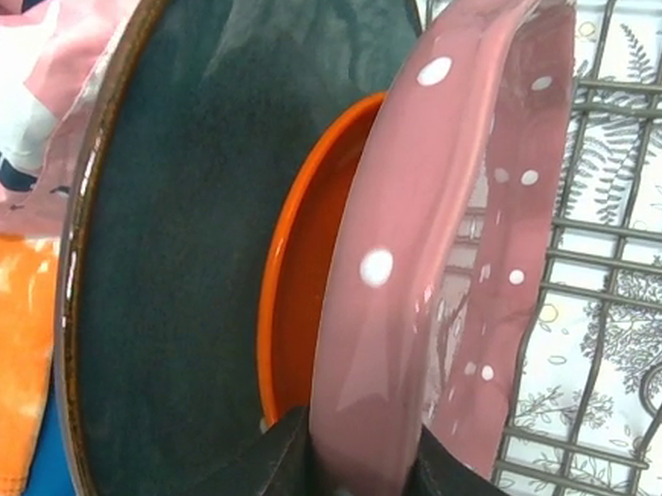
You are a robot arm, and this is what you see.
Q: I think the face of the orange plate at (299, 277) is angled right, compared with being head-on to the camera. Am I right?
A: Yep.
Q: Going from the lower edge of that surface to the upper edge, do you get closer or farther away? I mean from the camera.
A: Closer.
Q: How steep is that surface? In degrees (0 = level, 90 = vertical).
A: 73°.
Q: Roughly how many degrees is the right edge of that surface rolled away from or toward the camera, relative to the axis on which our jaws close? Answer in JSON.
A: {"direction": "away", "degrees": 54}
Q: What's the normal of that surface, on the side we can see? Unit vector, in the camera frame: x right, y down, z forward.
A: [0.78, 0.07, -0.63]
